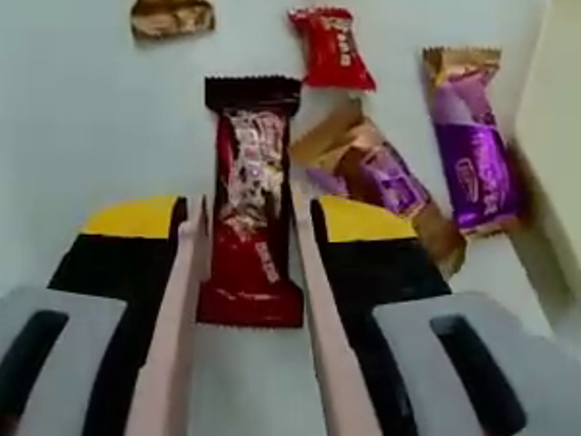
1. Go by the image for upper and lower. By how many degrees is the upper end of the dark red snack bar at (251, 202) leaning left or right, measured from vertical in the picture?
Right by 2°
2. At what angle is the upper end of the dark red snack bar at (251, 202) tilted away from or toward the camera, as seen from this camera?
Away by 4°
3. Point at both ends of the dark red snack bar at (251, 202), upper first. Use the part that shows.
(256, 75) and (246, 326)
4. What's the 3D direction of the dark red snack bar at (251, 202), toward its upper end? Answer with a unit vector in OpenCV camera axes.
x=0.01, y=-1.00, z=0.03
